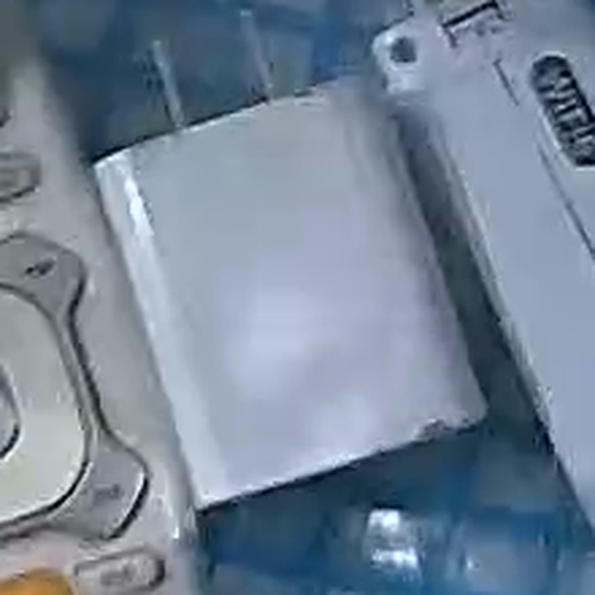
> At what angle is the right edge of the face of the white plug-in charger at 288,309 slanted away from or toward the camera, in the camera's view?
0°
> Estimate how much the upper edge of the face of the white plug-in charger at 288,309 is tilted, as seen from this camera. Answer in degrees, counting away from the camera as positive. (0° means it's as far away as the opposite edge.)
7
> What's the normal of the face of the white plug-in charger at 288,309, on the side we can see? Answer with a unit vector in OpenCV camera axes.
x=0.01, y=-0.13, z=-0.99
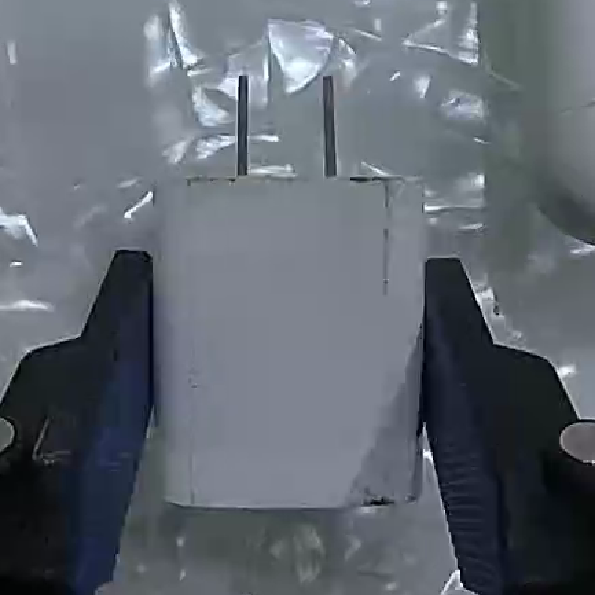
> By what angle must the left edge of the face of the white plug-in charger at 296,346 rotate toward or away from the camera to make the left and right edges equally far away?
Turn it toward the camera by 1°
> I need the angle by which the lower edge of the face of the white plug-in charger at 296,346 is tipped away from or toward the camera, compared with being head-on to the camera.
Away from the camera by 9°
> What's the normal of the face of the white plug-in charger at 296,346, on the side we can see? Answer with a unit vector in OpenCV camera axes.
x=-0.02, y=0.10, z=-1.00
